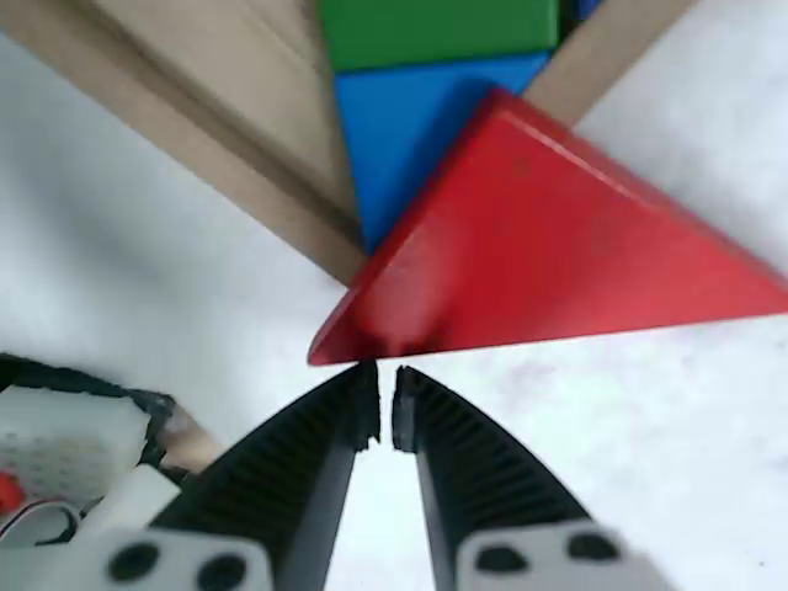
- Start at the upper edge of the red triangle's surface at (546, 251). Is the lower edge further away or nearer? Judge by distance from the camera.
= Further away
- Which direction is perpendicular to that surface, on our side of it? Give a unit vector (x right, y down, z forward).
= x=-0.11, y=0.66, z=-0.74
